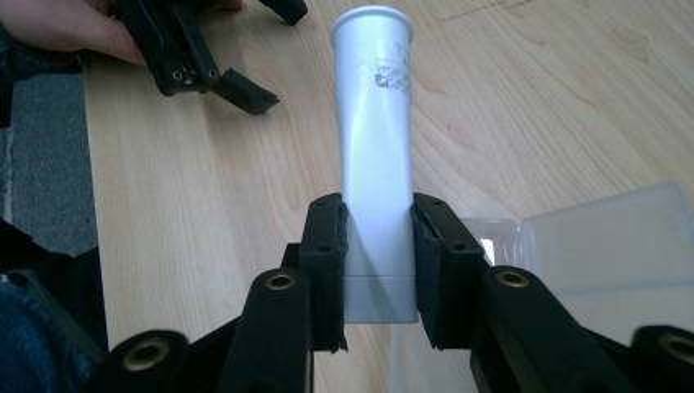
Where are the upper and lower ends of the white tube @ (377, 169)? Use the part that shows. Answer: (369, 6) and (383, 322)
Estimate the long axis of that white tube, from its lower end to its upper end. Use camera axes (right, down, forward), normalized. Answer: (-0.03, -0.98, 0.19)
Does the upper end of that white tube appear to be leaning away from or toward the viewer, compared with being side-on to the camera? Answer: away from the viewer
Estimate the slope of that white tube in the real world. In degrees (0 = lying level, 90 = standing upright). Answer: 12 deg
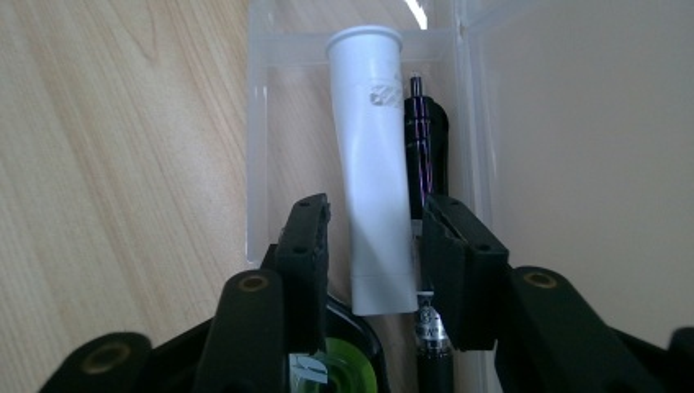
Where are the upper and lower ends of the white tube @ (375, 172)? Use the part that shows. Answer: (362, 26) and (388, 313)
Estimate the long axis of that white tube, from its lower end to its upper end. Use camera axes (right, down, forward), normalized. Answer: (-0.08, -0.99, 0.09)
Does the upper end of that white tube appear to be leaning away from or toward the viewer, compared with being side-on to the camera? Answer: away from the viewer
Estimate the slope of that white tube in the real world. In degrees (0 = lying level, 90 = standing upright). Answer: 1 deg
